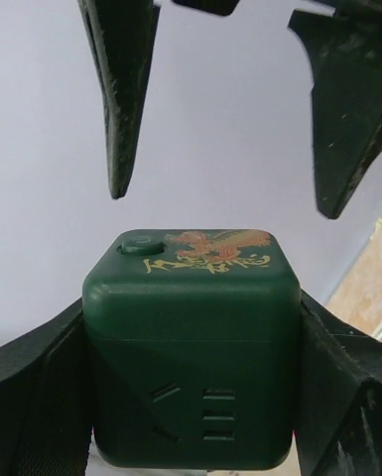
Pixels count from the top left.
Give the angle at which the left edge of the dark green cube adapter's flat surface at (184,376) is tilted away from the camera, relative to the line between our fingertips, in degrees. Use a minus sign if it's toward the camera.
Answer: 3
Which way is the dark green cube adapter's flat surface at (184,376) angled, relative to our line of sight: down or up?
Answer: Down.
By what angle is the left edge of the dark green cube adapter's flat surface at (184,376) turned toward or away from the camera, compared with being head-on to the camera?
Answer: 5° away from the camera.
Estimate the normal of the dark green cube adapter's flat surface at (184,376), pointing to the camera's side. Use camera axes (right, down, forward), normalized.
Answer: x=-0.06, y=0.25, z=-0.97
